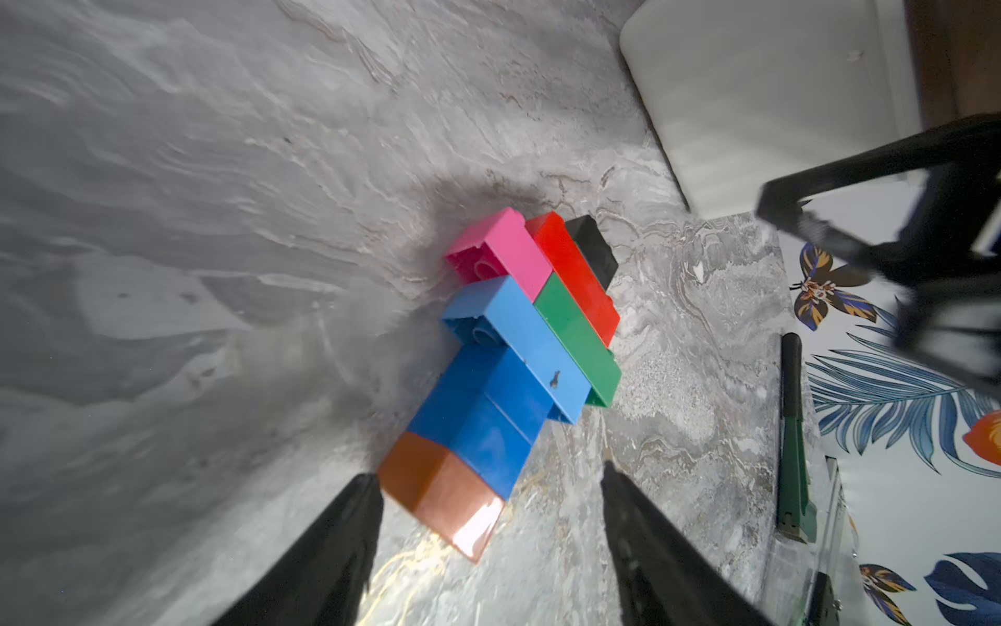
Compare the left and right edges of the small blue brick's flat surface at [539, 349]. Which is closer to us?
left
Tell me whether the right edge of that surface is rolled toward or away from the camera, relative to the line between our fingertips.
away
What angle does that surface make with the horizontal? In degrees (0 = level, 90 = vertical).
1°
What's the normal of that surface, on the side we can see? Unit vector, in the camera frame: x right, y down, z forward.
[0.62, -0.07, -0.78]
